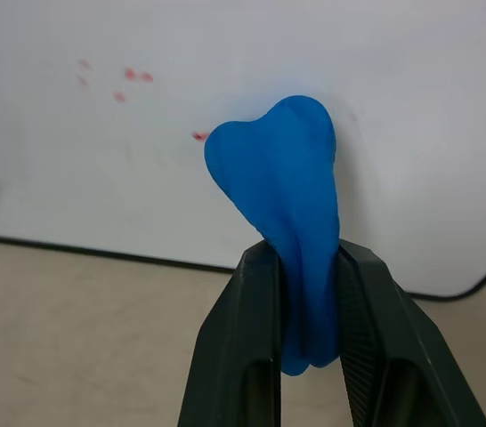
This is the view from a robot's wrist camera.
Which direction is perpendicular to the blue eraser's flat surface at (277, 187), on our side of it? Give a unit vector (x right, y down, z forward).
(-0.31, -0.12, -0.94)
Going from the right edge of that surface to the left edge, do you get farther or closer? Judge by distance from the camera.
farther
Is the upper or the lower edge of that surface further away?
upper
